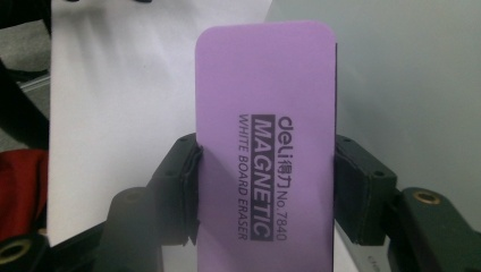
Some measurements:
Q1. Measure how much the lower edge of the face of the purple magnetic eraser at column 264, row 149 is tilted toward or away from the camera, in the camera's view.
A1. away from the camera by 4°

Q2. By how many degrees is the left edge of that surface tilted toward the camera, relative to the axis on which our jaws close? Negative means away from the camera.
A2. -9

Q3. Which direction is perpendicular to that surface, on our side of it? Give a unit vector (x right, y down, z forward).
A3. [-0.15, 0.02, -0.99]

